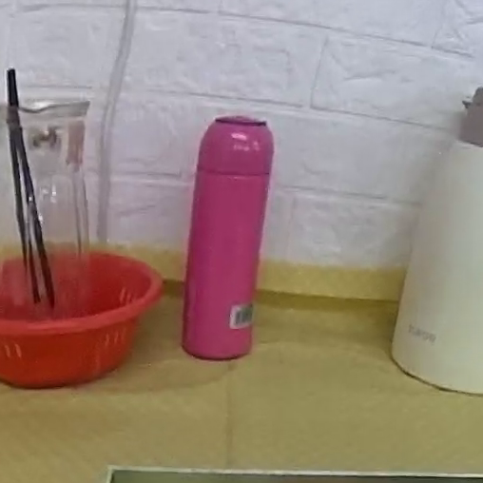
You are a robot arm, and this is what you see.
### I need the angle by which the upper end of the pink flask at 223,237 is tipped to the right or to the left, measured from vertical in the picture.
5 degrees right

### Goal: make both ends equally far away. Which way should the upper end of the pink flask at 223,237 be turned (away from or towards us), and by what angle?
Turn it 13 degrees away from us

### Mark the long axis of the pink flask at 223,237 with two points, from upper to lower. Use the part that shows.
238,117 and 216,359

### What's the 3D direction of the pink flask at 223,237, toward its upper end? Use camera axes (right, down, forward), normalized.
[0.07, -0.97, -0.22]

